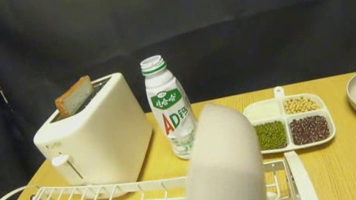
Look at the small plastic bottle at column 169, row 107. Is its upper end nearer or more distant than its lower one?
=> nearer
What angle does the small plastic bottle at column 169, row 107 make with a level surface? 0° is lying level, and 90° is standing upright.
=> 77°
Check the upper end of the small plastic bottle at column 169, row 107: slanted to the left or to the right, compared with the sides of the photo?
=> left
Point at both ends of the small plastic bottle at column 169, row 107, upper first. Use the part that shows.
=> column 150, row 56 and column 190, row 157
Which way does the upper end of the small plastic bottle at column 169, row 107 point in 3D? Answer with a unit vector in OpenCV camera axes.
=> [-0.31, -0.92, -0.23]
